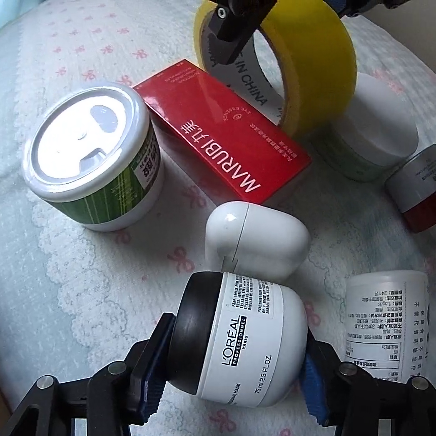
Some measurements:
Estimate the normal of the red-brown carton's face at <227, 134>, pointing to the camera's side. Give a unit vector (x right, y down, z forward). (-0.01, -0.34, -0.94)
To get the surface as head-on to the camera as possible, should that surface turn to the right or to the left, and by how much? turn it left by 2°
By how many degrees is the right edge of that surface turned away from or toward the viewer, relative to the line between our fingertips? away by 2°
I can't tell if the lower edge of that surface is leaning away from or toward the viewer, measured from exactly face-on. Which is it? toward
